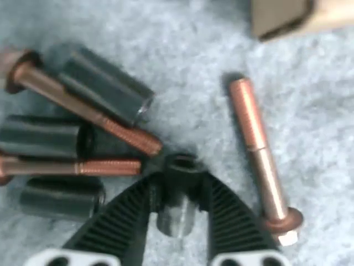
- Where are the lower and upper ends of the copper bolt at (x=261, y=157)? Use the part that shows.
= (x=288, y=245) and (x=238, y=79)
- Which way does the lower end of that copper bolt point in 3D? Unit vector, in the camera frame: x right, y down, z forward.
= [0.35, 0.91, 0.23]
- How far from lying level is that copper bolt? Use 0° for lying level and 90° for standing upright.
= 1°.
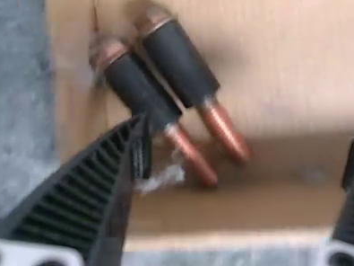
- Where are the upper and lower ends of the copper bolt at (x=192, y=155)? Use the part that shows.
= (x=169, y=125) and (x=215, y=186)
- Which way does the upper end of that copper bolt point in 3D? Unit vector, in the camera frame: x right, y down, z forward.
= [-0.60, -0.77, -0.23]
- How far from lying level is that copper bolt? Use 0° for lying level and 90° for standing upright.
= 9°.
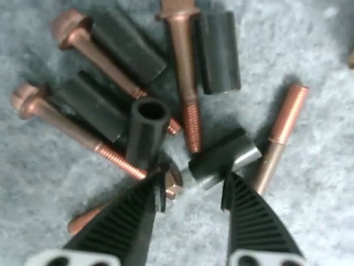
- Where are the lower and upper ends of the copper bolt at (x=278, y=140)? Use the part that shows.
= (x=257, y=193) and (x=300, y=85)
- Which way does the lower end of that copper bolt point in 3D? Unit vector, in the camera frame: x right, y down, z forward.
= [-0.26, 0.93, 0.27]
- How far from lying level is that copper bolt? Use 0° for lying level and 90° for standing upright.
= 0°.
